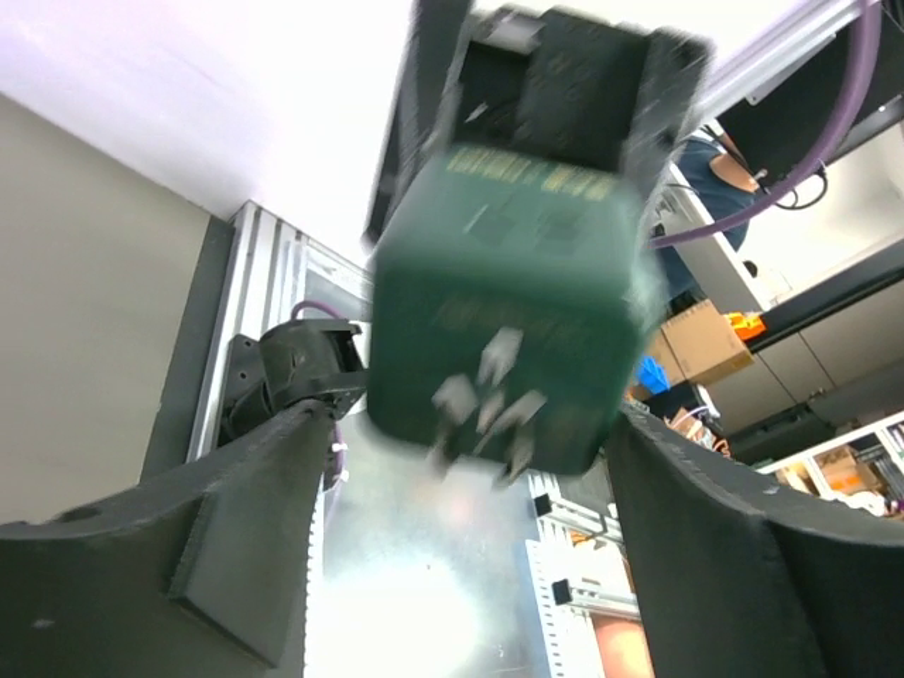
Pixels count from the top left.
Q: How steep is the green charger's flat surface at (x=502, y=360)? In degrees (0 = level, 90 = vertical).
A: 89 degrees
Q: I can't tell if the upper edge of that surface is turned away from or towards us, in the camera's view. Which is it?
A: Towards us
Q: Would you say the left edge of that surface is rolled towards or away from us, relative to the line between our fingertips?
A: Away from us
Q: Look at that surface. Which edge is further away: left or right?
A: The left edge
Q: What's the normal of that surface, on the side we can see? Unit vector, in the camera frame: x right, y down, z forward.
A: x=-0.20, y=0.50, z=-0.84
